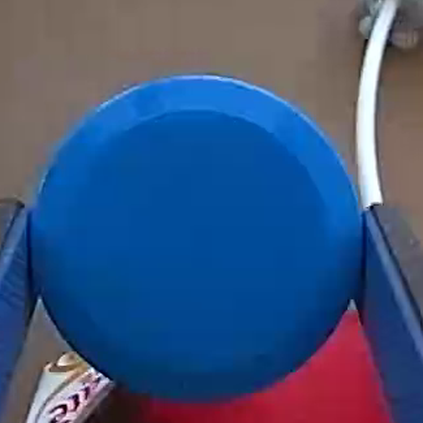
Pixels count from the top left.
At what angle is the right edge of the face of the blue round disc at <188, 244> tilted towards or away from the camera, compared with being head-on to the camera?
Towards by 2°.

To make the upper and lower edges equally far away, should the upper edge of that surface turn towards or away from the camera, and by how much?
Turn it away from the camera by 7°.

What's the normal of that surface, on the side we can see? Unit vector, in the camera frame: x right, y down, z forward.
x=0.00, y=0.07, z=-1.00

